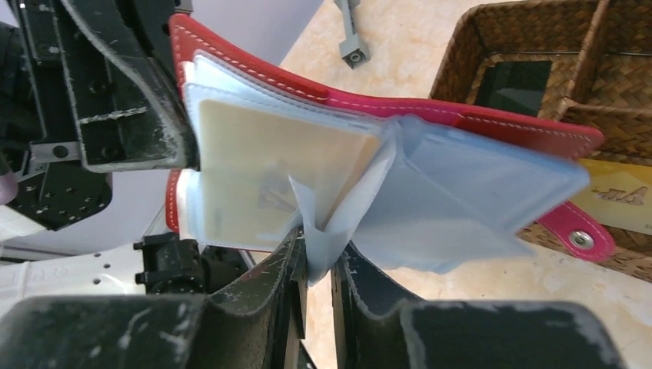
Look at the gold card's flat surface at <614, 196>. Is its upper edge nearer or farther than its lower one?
Farther
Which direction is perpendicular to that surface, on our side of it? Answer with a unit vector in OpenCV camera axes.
x=-0.58, y=-0.30, z=-0.76
